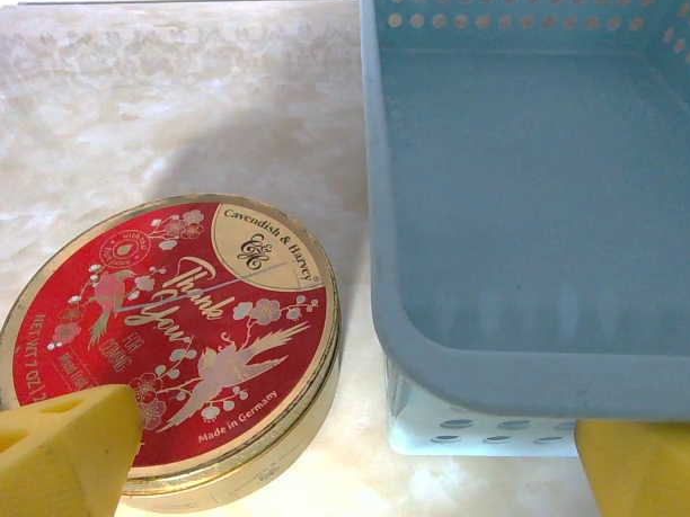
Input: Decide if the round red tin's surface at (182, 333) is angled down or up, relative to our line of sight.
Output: Up
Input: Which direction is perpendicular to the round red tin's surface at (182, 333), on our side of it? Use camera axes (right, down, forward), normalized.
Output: x=0.01, y=-0.63, z=-0.78
